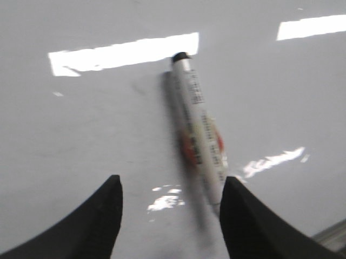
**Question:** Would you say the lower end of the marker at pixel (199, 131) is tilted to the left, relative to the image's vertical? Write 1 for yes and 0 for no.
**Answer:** 0

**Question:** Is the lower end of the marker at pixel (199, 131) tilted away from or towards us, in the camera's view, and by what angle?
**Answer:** 4° towards

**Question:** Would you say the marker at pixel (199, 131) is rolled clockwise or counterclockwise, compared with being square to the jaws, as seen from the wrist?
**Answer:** CCW

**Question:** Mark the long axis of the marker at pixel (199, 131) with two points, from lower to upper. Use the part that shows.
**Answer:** (223, 214) and (177, 53)

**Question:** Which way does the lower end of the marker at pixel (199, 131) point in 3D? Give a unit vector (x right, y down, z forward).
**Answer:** [0.26, 0.96, -0.10]

